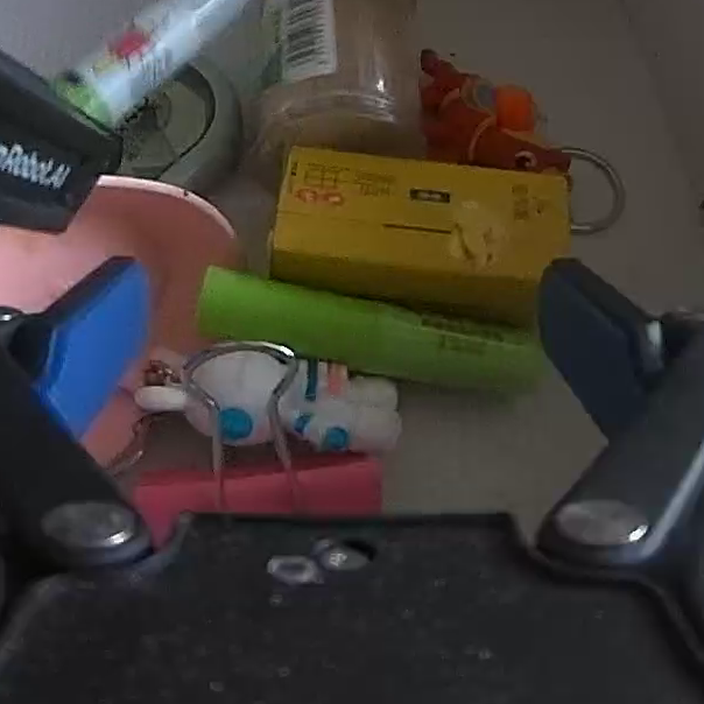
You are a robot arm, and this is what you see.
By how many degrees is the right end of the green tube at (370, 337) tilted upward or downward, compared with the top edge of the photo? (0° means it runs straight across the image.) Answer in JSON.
{"direction": "down", "degrees": 13}
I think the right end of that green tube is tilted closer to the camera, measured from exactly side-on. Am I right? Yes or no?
no
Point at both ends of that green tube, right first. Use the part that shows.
(542, 373) and (199, 295)
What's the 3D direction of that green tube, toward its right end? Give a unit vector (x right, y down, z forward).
[0.96, 0.22, 0.14]
